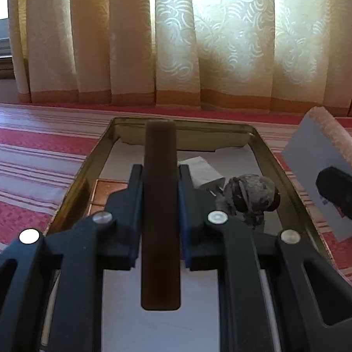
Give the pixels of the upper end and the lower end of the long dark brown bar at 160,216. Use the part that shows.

159,120 and 161,310

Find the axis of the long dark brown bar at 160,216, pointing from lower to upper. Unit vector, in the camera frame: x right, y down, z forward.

(-0.04, -0.94, 0.34)

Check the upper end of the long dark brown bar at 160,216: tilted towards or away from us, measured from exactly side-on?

away from us

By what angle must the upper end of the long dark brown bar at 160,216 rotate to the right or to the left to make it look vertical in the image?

turn it to the right by 1°

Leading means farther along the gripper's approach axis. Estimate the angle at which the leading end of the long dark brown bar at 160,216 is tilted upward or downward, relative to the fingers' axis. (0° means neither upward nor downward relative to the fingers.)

upward by 39°

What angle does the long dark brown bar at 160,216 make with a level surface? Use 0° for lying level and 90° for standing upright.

33°

